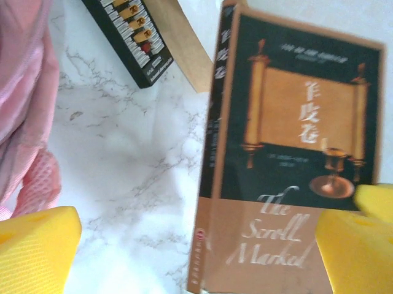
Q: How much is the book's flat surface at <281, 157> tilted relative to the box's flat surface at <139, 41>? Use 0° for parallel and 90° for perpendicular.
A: 40°
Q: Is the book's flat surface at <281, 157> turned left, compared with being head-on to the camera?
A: no
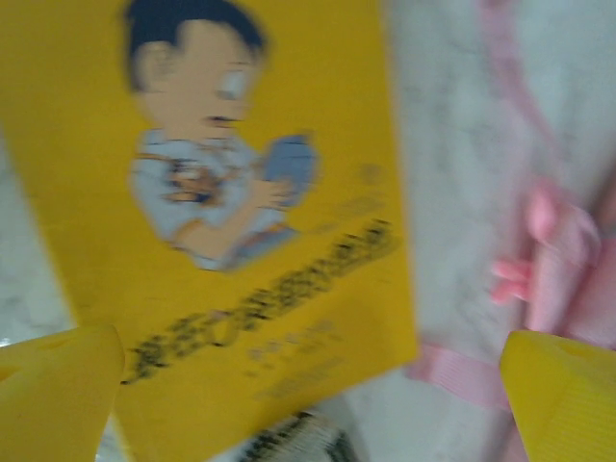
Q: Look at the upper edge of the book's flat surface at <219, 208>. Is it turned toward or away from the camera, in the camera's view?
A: toward
